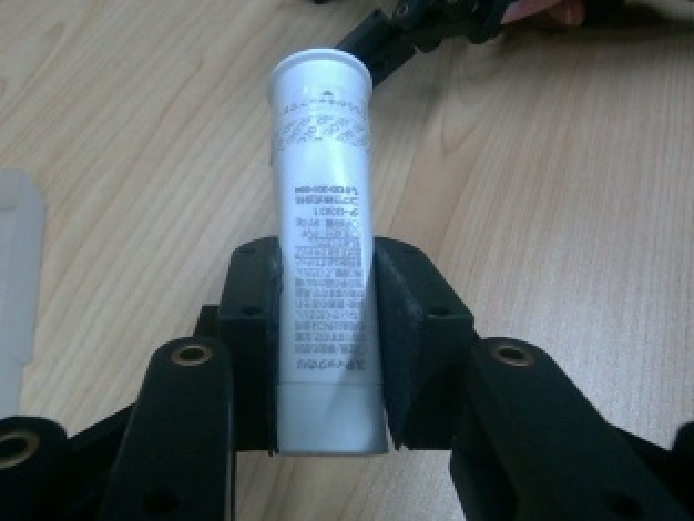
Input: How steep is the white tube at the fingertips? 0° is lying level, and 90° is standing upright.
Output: 10°.
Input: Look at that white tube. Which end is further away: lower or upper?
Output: The upper end.
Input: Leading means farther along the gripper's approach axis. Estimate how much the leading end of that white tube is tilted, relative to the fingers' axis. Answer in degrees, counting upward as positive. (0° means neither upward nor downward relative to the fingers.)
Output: 51
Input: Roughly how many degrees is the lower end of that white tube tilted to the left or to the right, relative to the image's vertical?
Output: To the right by 3°.
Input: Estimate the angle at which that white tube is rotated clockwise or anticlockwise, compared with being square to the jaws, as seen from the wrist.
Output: Anticlockwise by 1°.
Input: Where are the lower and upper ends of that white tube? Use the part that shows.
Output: (335,453) and (315,49)
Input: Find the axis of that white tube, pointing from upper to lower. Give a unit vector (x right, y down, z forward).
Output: x=0.06, y=0.93, z=-0.36
